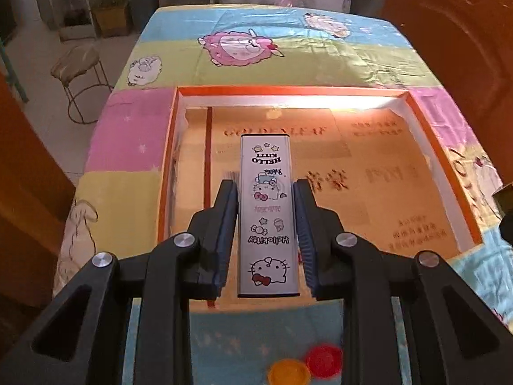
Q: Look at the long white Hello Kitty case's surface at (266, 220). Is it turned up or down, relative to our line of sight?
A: Up.
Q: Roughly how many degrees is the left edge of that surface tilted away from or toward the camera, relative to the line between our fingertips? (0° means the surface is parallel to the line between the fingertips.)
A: Toward by 6°.
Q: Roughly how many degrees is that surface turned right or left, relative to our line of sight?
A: Right by 7°.
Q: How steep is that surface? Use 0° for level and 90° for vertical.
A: 10°.
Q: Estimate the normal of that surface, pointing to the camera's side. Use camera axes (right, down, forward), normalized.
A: [0.08, -0.32, -0.94]
